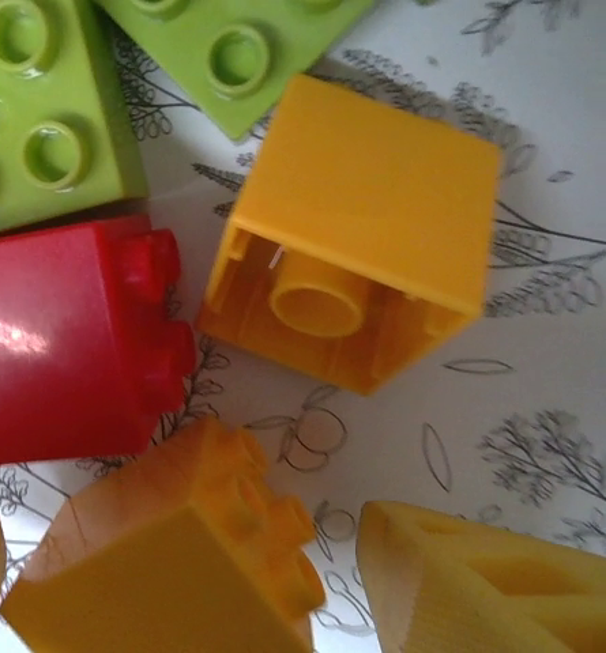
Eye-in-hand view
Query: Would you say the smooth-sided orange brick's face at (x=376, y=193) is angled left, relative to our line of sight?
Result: no
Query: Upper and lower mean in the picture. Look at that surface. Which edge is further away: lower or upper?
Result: the upper edge
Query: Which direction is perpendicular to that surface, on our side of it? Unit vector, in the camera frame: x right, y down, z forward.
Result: x=0.33, y=-0.41, z=-0.85
